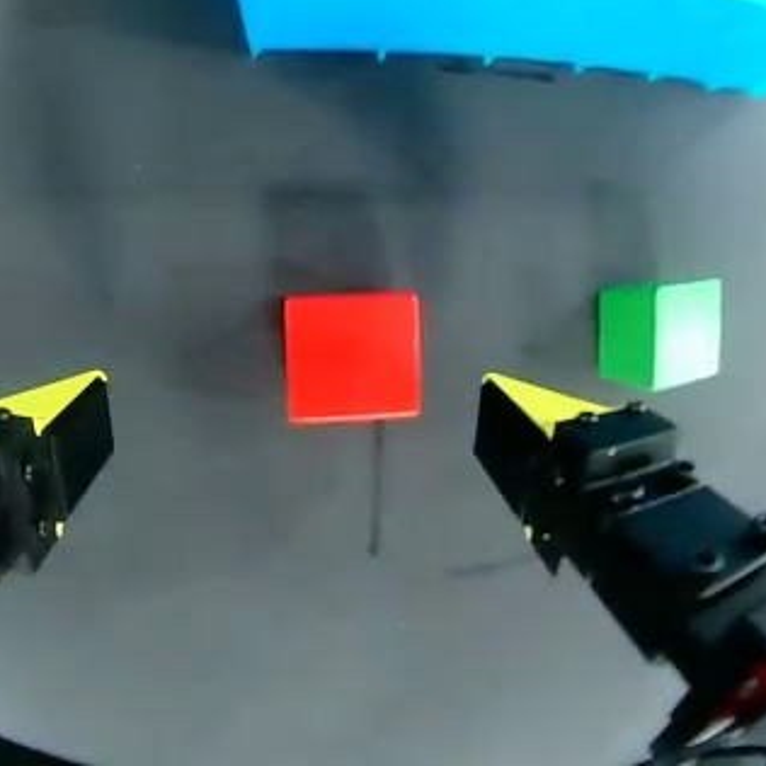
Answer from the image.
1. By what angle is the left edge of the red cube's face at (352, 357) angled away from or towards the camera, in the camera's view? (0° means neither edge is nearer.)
towards the camera by 9°
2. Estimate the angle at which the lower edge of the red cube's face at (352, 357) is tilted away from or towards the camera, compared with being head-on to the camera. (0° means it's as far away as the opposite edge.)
away from the camera by 8°
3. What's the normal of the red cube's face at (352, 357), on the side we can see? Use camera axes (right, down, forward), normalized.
[0.22, 0.18, -0.96]
